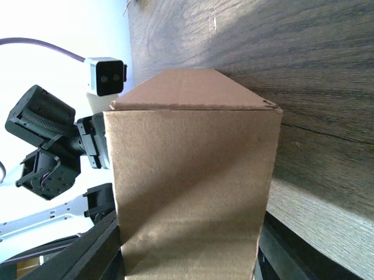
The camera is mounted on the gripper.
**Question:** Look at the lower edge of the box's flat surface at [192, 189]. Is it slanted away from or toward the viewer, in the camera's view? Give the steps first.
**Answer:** Normal (right, down, forward): x=0.00, y=0.37, z=-0.93
Result: away

